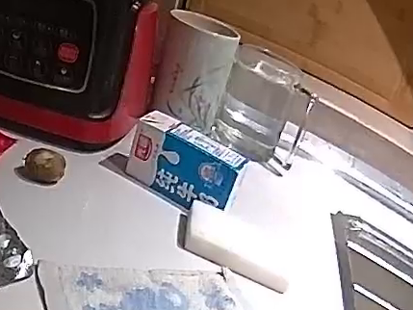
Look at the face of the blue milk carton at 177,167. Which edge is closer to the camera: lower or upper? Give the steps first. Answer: Normal (right, down, forward): [-0.34, 0.27, -0.90]
Result: Upper
